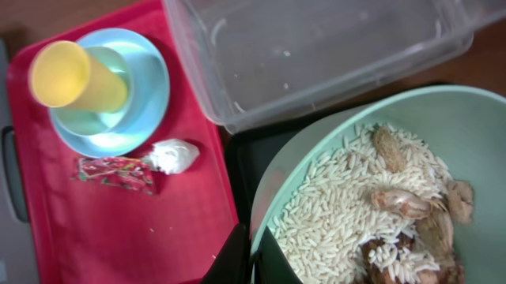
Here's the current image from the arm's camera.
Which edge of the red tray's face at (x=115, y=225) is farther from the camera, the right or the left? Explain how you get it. Normal (right, down, forward): [-0.14, -0.08, -0.99]
Result: Left
